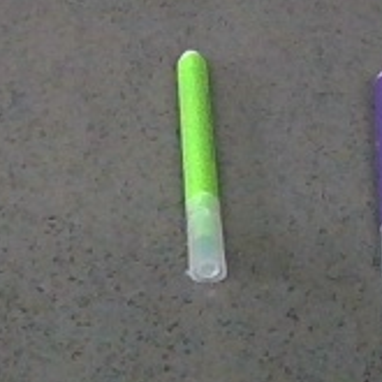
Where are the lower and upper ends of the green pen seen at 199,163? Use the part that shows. 208,281 and 191,51
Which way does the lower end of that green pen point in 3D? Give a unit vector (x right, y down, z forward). x=0.05, y=0.77, z=-0.63
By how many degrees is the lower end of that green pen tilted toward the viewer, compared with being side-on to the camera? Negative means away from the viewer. 42
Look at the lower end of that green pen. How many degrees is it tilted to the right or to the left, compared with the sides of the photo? 4 deg right
